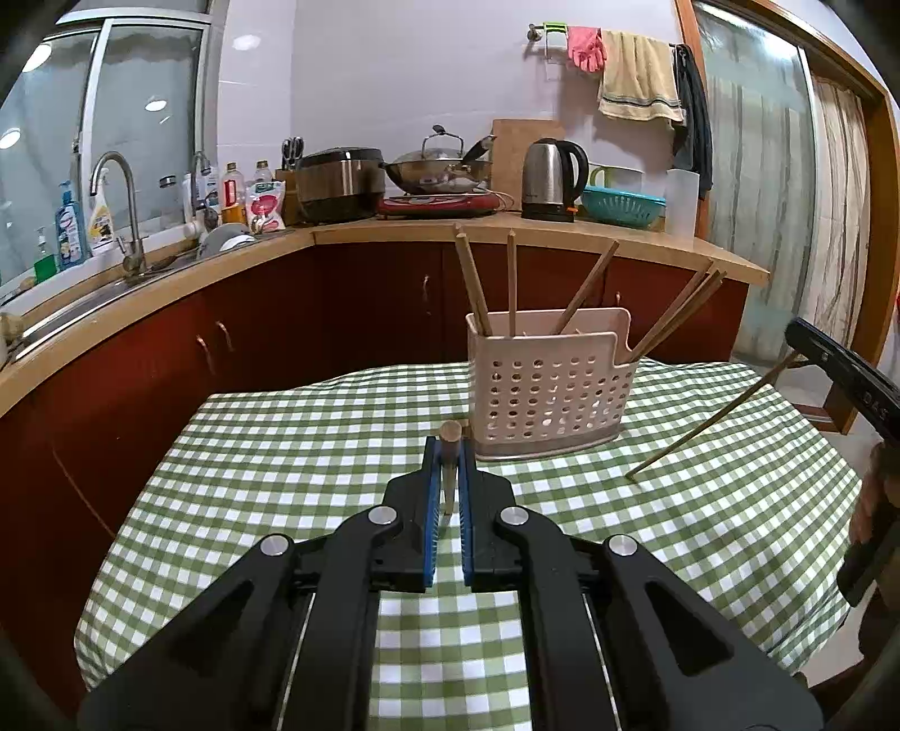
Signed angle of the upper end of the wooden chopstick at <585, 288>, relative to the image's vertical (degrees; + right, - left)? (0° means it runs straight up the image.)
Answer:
34
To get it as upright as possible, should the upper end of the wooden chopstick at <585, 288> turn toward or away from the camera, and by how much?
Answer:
turn it 3° toward the camera
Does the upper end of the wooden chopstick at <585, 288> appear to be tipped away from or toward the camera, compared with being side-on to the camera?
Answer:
toward
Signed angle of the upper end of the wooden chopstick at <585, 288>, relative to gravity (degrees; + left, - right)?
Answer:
-27
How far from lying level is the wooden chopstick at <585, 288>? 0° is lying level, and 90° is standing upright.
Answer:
63°
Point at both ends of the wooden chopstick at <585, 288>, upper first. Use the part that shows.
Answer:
<617, 240> and <552, 335>
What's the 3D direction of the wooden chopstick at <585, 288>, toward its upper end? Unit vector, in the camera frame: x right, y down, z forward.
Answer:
x=0.42, y=-0.72, z=-0.55
